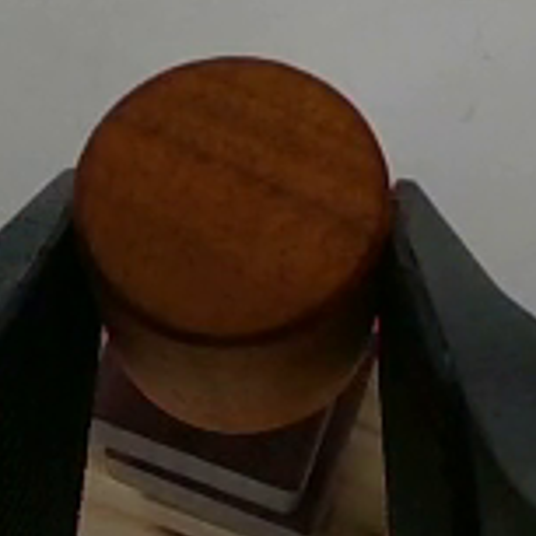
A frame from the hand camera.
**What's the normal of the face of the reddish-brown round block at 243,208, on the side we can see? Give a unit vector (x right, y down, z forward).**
(0.05, -0.46, -0.89)

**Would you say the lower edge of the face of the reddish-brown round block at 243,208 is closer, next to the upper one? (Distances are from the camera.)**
Yep.

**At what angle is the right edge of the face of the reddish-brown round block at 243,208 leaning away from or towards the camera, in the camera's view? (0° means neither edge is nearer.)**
Away from the camera by 2°.

